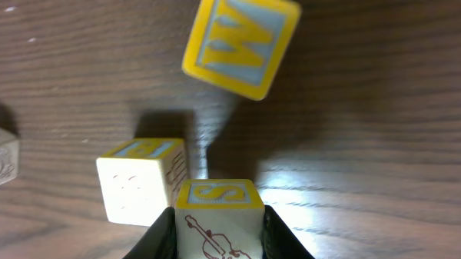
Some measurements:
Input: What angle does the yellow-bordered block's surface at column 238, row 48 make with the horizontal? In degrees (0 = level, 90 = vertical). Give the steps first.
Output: Normal (right, down, forward): x=-0.14, y=0.23, z=-0.96
Up: x=-0.17, y=0.25, z=-0.95
Result: 2 deg.
